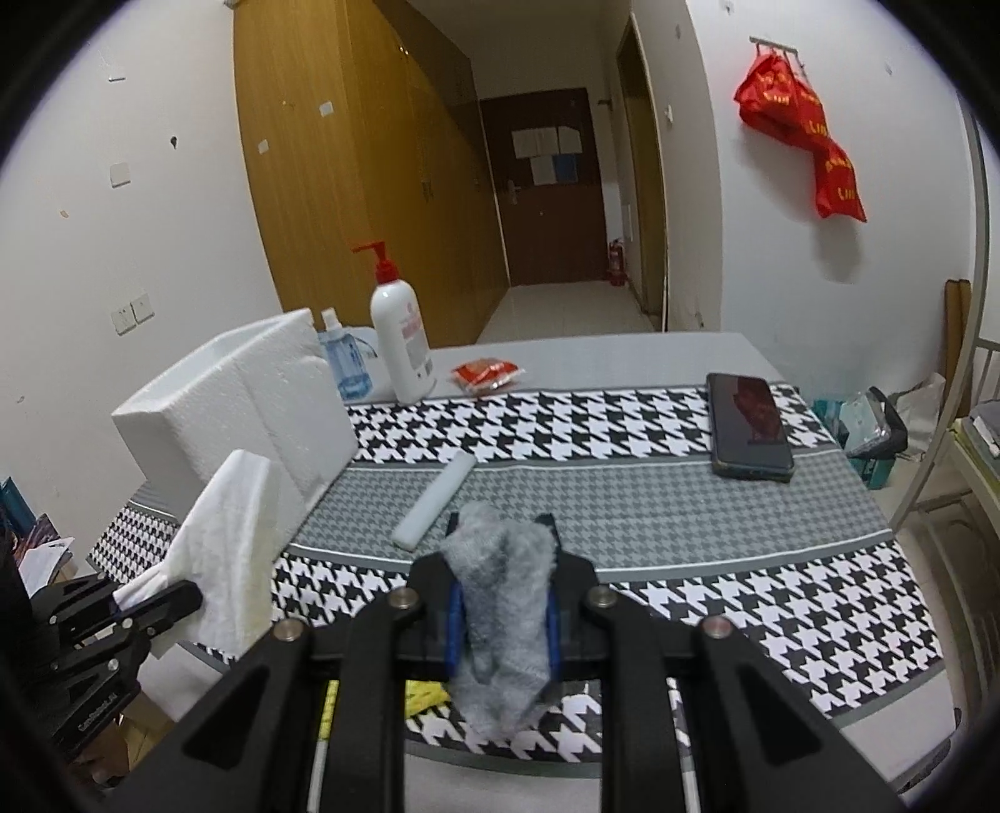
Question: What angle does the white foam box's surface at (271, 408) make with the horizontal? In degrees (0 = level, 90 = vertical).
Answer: 90°

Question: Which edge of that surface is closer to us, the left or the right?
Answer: the left edge

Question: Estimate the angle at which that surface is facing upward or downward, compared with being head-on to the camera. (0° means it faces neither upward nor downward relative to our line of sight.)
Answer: 2° upward

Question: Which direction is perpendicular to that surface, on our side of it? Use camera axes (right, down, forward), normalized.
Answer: x=0.96, y=-0.01, z=-0.29

